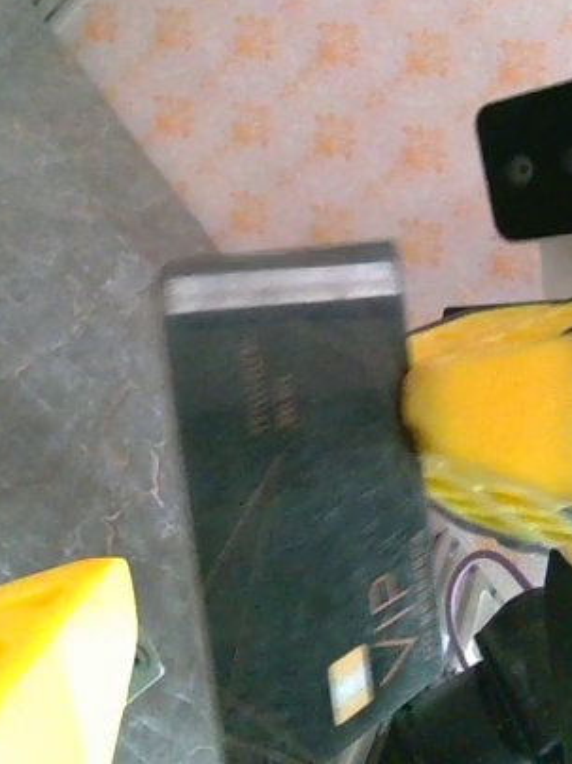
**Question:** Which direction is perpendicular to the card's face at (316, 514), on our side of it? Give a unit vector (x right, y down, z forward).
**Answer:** [0.61, 0.05, -0.79]

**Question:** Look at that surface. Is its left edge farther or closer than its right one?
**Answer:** Closer

